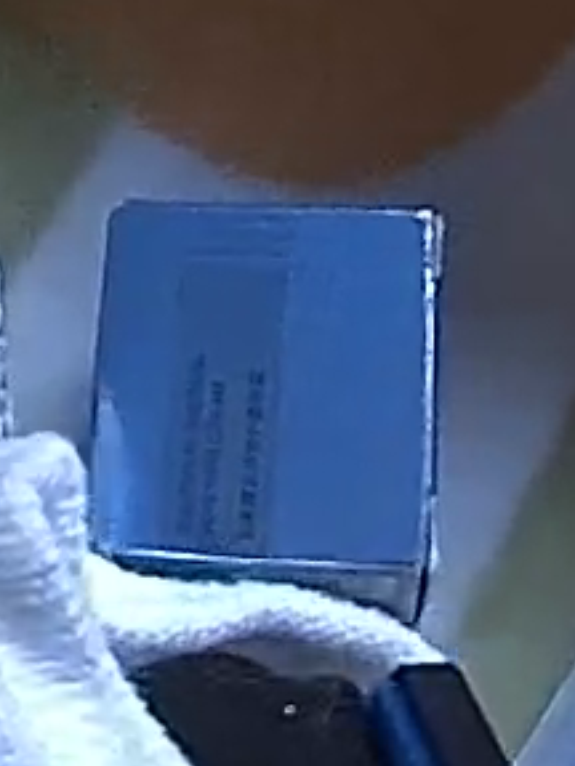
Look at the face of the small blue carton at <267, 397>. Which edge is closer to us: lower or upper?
The lower edge
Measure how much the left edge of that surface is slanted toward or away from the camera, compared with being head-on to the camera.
Away from the camera by 3 degrees
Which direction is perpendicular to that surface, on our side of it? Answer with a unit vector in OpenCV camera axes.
x=-0.04, y=-0.24, z=-0.97
